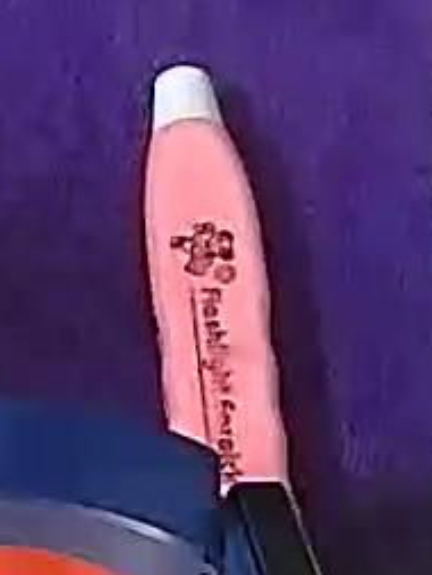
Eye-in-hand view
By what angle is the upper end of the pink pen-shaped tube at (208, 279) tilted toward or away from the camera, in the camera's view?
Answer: 30° away from the camera.
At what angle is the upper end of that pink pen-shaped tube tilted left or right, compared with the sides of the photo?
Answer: 7° left.
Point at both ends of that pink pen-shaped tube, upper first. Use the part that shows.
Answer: (180, 66) and (233, 492)
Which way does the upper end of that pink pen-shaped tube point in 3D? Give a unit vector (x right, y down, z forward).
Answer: [-0.11, -0.87, 0.49]
